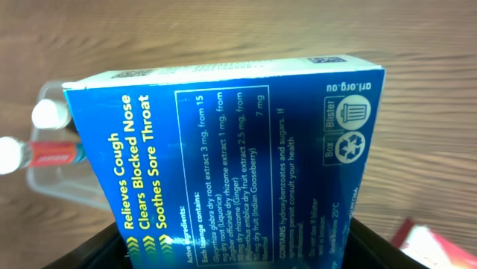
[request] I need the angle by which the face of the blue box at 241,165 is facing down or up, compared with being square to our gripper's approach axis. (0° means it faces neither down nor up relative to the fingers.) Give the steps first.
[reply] Normal (right, down, forward): x=0.00, y=0.29, z=-0.96
Fingers: x=0.00, y=-0.42, z=0.91
Result: 8° up
